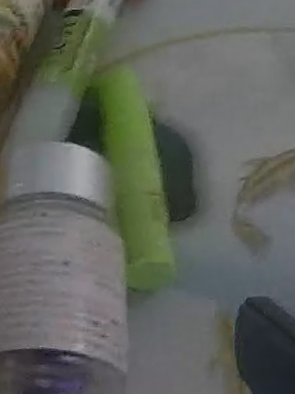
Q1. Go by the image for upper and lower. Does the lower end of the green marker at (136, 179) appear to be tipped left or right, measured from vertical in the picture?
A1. Right

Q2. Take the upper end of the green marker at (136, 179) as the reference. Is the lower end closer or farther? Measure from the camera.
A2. Closer

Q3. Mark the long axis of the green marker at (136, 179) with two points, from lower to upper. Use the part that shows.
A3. (156, 290) and (115, 68)

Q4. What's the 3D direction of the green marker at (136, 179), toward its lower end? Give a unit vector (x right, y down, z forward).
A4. (0.15, 0.80, -0.58)

